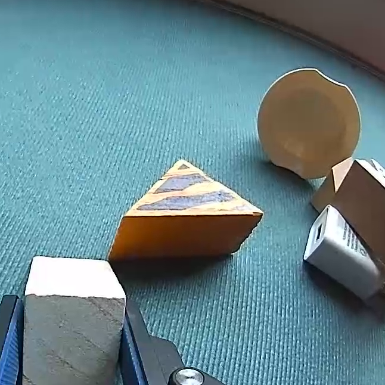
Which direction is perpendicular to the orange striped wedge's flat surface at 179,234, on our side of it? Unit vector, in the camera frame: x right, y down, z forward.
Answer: [0.28, 0.74, -0.61]
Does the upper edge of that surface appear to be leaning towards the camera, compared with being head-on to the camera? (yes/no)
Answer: Yes
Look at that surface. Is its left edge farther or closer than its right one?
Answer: Closer
